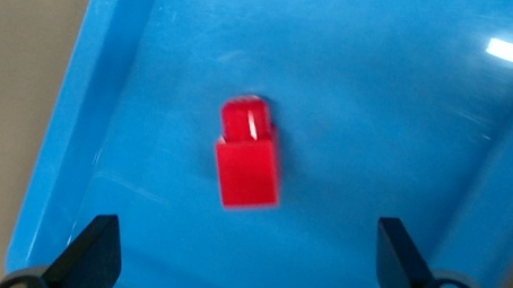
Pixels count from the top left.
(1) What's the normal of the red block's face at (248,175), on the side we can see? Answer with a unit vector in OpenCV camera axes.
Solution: [-0.07, 0.32, -0.95]
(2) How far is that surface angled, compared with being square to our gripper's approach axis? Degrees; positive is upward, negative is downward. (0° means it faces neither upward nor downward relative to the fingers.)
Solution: -5
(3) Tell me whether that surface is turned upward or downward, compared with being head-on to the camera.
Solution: Down
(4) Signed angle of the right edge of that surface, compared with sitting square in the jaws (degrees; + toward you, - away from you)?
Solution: 2
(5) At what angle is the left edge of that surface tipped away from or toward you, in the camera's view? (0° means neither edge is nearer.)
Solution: 6 degrees away
